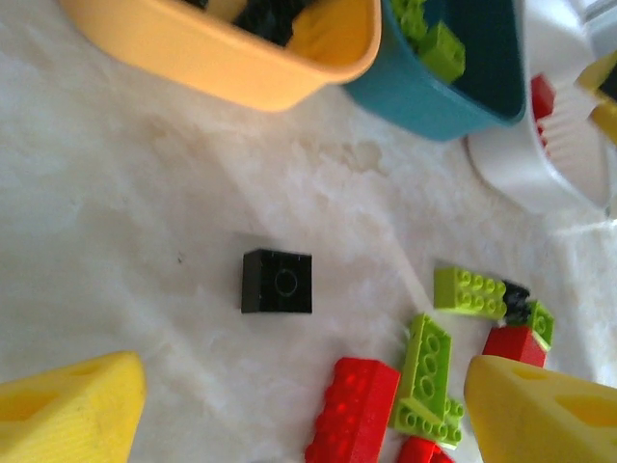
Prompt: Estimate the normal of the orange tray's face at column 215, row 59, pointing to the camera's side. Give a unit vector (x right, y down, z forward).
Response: (-0.12, 0.99, -0.08)

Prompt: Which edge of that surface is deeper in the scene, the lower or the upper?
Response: lower

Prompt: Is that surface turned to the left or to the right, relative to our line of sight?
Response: left

